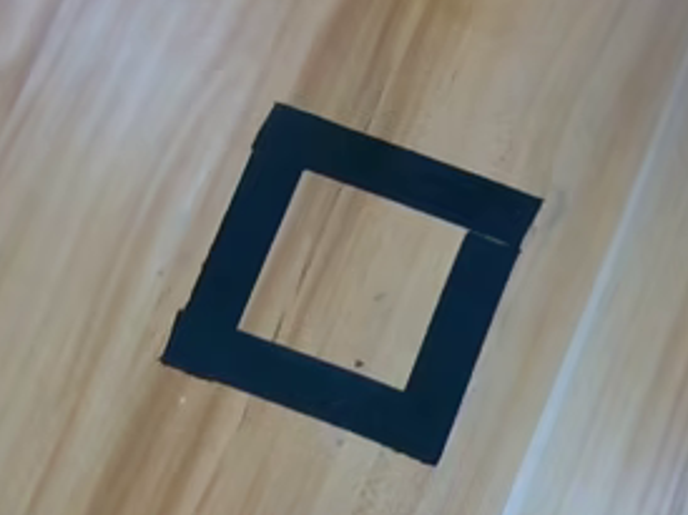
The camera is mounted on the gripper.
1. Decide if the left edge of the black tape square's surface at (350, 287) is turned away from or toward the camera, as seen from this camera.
Away from the camera
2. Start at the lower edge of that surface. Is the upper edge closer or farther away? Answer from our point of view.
Farther away
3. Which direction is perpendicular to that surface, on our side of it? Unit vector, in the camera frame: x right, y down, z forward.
x=-0.17, y=-0.42, z=-0.89
